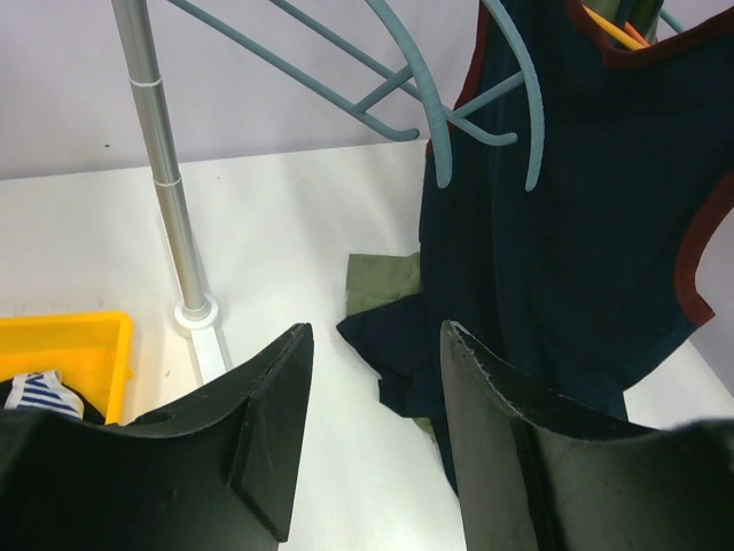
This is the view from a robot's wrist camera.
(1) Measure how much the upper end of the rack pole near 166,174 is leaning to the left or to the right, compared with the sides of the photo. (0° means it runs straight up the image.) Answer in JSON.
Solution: {"direction": "left", "degrees": 13}
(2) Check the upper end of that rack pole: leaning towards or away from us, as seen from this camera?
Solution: Towards
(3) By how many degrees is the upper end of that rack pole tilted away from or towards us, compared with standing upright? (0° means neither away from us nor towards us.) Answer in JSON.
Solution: {"direction": "none", "degrees": 0}
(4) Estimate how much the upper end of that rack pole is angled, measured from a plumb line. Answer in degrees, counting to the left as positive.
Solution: -2
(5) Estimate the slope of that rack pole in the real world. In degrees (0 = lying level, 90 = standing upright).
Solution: 88°
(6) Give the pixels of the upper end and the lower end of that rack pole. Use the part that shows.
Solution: 127,0 and 199,319
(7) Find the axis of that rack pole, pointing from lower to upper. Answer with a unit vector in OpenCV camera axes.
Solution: (0.18, -0.58, -0.80)
